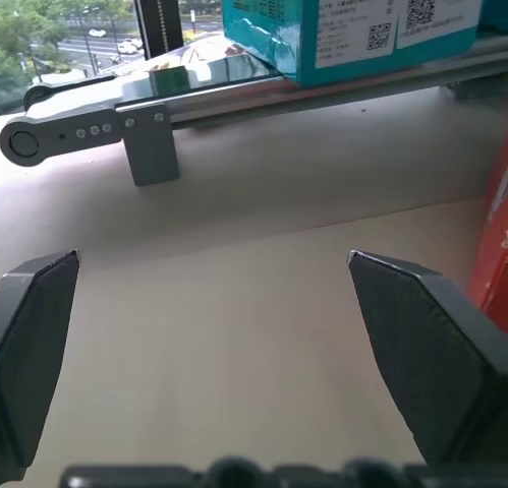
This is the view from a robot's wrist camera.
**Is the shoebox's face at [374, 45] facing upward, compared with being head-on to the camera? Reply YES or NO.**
NO

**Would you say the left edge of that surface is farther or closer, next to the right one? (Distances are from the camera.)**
closer

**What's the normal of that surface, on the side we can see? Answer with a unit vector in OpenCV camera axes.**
[0.31, 0.52, -0.79]

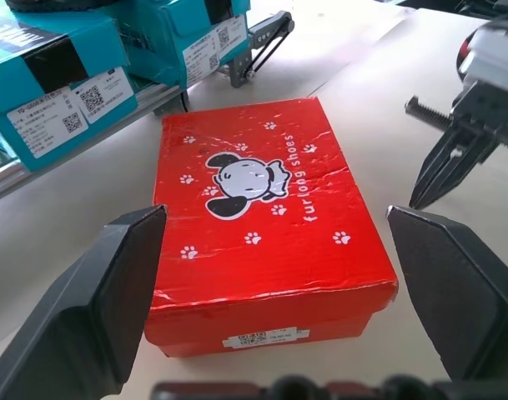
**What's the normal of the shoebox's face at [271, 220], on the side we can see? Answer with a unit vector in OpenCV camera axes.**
[-0.07, -0.66, -0.75]

